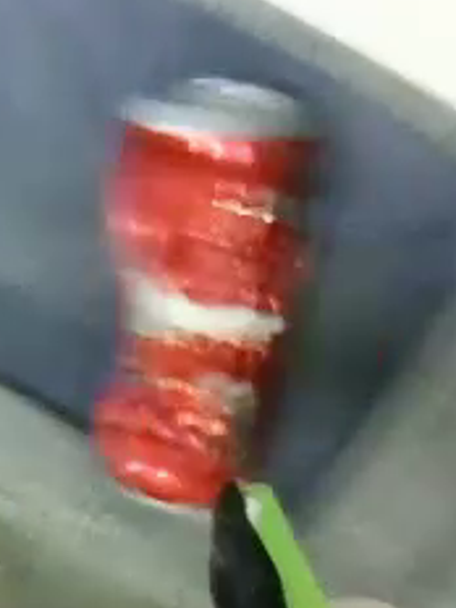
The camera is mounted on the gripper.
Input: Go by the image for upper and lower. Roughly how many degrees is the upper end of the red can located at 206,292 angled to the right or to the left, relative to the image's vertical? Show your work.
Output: Ends: upper 228,80; lower 175,504
Result: To the right by 7 degrees
